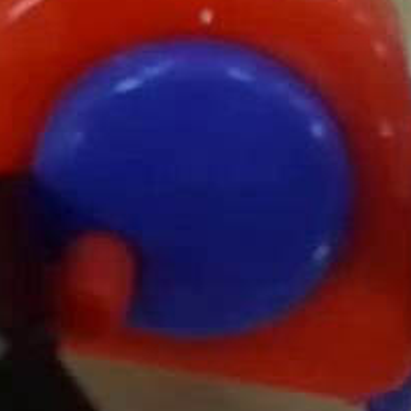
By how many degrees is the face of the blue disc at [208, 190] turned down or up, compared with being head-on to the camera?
Down by 20 degrees.
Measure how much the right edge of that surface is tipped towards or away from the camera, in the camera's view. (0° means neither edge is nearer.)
Away from the camera by 3 degrees.
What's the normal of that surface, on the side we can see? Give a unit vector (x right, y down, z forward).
x=0.04, y=0.34, z=-0.94
